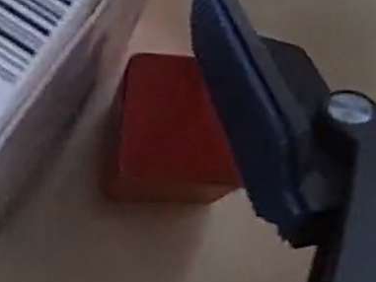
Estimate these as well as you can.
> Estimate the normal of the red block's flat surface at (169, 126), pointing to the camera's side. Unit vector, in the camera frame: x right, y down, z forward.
(0.24, -0.19, -0.95)
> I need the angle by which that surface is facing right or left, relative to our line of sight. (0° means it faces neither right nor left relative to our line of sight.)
13 degrees right.
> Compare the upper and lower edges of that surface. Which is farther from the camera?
The upper edge.
